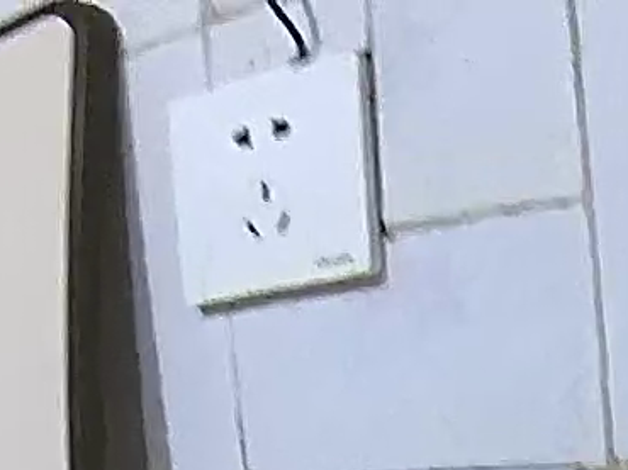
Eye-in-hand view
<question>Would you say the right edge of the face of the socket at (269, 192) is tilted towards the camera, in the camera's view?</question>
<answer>yes</answer>
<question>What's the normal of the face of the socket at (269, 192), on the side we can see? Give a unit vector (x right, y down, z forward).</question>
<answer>x=-0.59, y=-0.07, z=-0.81</answer>
